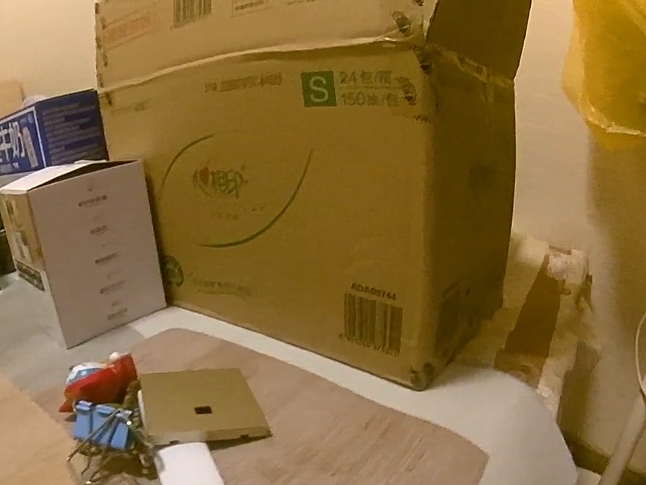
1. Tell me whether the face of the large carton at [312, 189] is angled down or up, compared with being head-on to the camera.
Down
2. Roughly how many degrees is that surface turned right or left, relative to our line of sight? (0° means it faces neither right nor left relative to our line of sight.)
Left by 36 degrees
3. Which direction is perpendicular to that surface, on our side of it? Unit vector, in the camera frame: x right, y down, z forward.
[-0.57, 0.24, -0.79]
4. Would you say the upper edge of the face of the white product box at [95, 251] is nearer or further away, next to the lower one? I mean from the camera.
Nearer
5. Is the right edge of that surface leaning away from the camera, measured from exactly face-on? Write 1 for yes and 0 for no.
1
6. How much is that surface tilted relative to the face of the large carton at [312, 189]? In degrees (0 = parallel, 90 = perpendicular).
83 degrees
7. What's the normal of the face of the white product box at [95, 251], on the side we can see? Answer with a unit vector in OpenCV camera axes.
[0.75, 0.18, -0.64]
